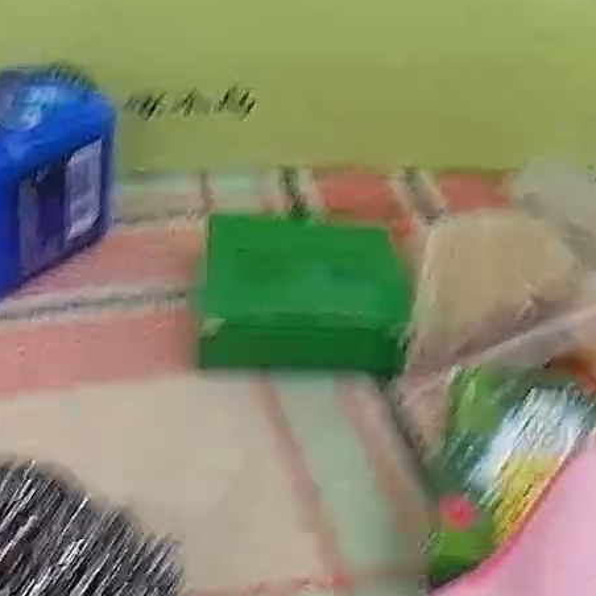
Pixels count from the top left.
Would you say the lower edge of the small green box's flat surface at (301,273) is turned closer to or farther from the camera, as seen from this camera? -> closer to the camera
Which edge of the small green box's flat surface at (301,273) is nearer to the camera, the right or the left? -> the left edge
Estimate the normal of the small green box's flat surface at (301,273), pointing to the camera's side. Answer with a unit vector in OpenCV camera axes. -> (0.11, -0.80, -0.59)
